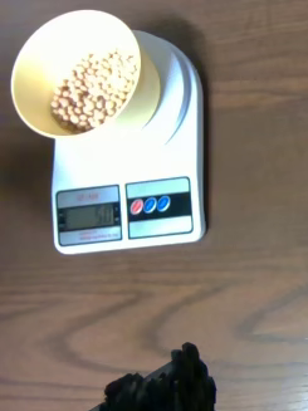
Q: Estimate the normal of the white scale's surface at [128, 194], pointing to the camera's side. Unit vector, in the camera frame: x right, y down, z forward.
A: (-0.58, -0.10, -0.81)
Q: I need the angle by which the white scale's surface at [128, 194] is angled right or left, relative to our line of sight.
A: 39 degrees left
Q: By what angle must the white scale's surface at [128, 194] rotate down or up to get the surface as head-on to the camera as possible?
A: turn it 9 degrees down
